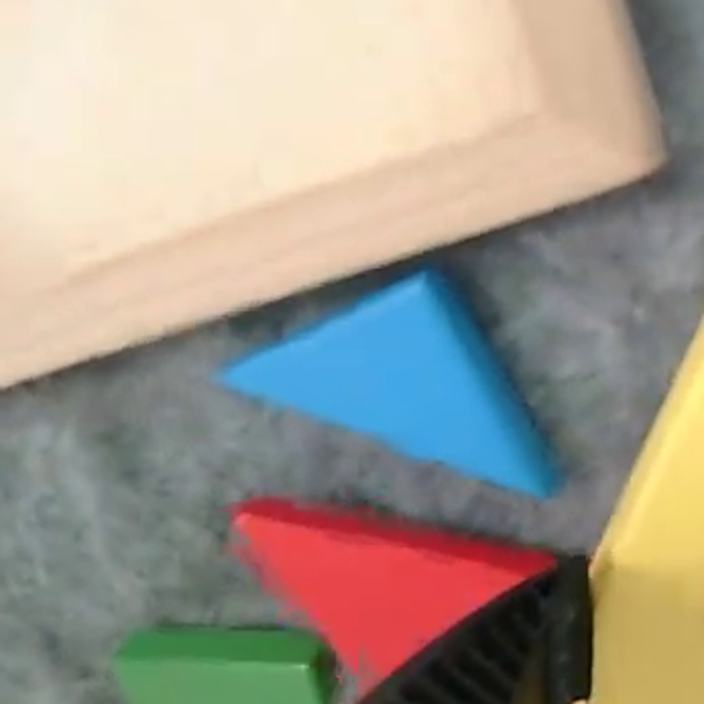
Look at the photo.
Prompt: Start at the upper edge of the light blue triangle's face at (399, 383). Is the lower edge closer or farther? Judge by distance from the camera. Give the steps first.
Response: Normal (right, down, forward): [-0.39, 0.43, -0.82]
Result: farther

